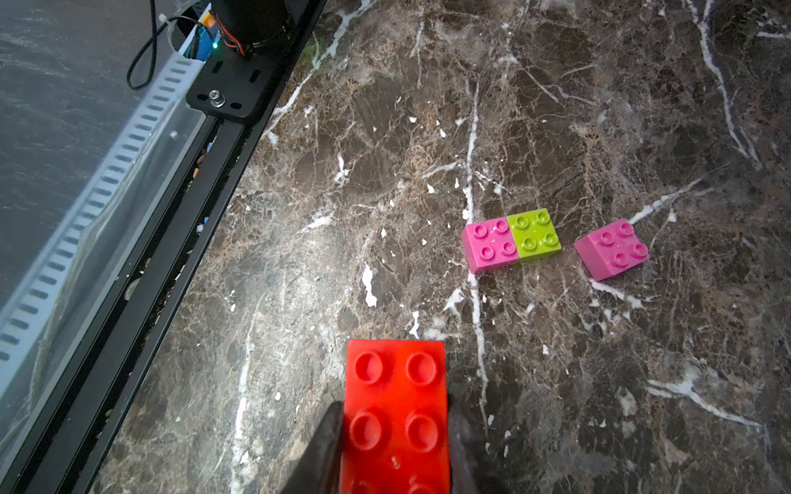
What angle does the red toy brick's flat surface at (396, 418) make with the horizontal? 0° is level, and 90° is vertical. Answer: 1 degree
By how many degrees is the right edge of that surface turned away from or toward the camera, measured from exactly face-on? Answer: toward by 1 degree
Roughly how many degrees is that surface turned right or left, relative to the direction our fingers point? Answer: left by 2 degrees
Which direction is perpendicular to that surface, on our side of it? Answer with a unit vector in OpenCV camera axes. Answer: [-0.02, -0.33, -0.94]
